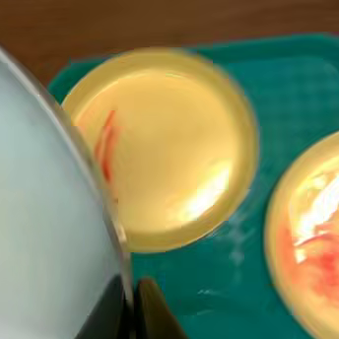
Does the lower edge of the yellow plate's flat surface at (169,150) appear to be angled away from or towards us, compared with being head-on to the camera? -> towards us
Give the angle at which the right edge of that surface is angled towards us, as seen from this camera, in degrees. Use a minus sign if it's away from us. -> 2
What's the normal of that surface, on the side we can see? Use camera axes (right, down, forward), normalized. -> x=-0.03, y=-0.23, z=-0.97
